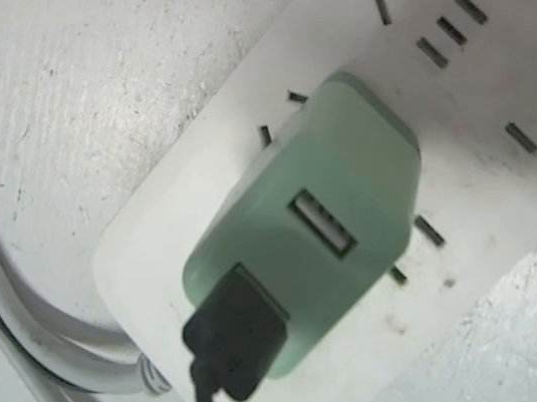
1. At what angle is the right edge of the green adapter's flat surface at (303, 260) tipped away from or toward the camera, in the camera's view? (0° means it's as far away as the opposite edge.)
Toward the camera by 4°.
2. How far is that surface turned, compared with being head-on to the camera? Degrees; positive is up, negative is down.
-23
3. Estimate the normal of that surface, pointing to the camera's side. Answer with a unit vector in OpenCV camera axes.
x=-0.11, y=0.32, z=-0.94
